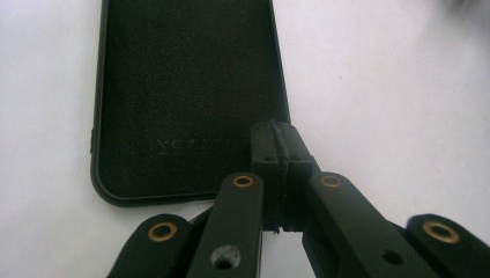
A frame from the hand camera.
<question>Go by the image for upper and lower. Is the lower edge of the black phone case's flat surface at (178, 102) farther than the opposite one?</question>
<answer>no</answer>
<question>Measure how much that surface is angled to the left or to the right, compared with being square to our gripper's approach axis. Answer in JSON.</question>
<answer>{"direction": "right", "degrees": 23}</answer>
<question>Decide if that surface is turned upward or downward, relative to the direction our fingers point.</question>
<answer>up</answer>
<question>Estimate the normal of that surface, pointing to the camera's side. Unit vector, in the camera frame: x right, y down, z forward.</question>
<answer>x=0.32, y=-0.29, z=-0.90</answer>
